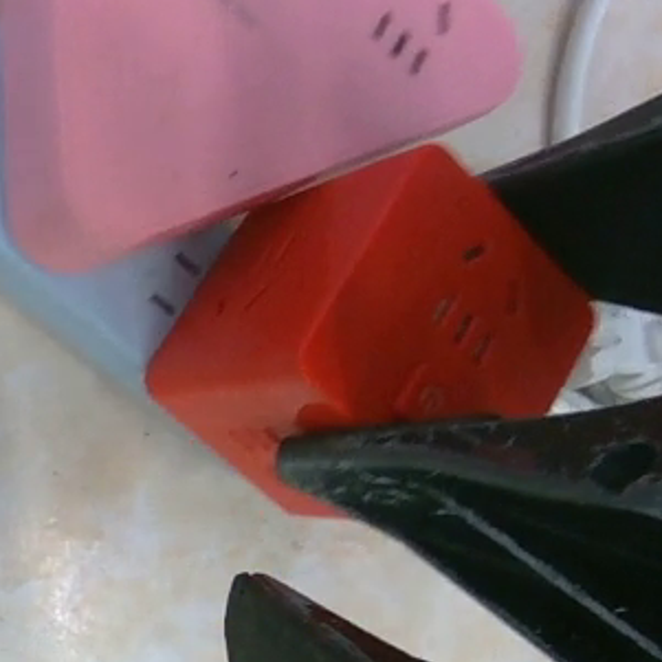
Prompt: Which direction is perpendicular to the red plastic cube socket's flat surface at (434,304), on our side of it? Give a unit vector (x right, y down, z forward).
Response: x=0.61, y=-0.12, z=-0.79

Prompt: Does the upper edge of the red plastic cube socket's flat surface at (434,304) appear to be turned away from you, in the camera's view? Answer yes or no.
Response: Yes

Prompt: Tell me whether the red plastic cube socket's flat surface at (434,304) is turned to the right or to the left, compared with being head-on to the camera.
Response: Right

